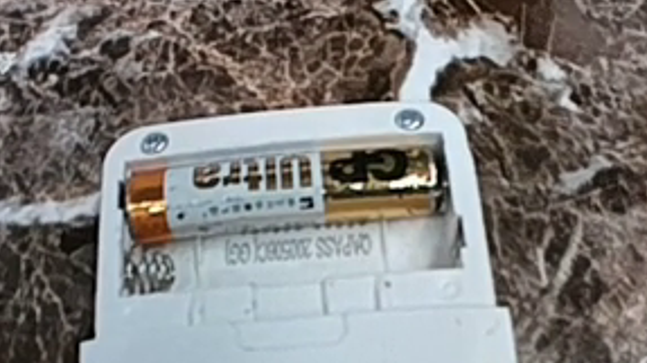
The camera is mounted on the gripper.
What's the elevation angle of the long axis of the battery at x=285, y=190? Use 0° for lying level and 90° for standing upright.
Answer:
1 degree
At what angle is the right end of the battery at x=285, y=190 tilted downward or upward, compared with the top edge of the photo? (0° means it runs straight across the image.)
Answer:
up by 5 degrees
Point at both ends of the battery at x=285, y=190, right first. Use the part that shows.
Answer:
x=445, y=180 and x=125, y=209
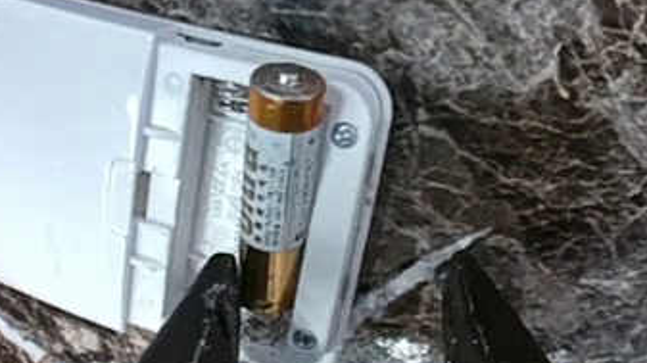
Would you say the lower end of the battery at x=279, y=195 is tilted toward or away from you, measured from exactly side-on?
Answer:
away
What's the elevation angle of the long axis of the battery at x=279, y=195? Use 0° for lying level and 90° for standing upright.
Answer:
12 degrees
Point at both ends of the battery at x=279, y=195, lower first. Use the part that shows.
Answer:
x=268, y=327 and x=290, y=63
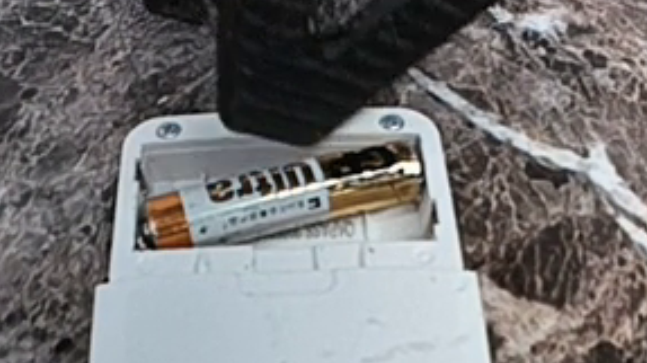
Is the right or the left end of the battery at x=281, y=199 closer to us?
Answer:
left
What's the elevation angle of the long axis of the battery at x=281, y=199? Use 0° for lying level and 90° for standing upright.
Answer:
2 degrees
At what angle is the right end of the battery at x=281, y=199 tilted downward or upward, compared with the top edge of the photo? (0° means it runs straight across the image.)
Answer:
up by 13 degrees
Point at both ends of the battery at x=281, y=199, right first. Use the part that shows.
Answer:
x=423, y=170 and x=141, y=234
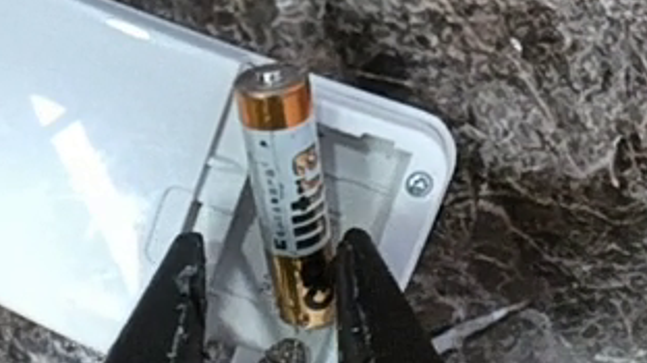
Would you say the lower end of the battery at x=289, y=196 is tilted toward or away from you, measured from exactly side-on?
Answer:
away
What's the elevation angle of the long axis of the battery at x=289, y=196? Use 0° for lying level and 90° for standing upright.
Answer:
15 degrees
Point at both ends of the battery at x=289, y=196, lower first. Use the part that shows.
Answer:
x=310, y=328 and x=269, y=64
